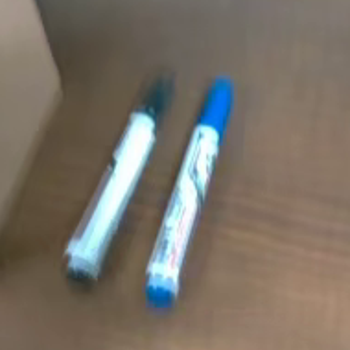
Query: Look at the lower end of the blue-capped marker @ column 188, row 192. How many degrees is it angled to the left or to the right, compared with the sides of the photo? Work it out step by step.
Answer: Ends: lower column 151, row 306; upper column 226, row 78
Result: to the left by 18 deg
